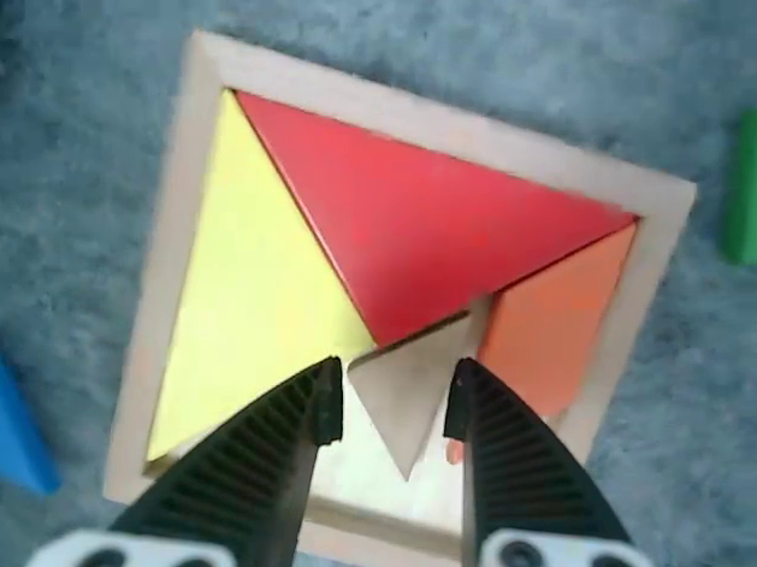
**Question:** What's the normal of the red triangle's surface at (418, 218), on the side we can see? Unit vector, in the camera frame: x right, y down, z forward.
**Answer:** (-0.02, 0.18, -0.98)

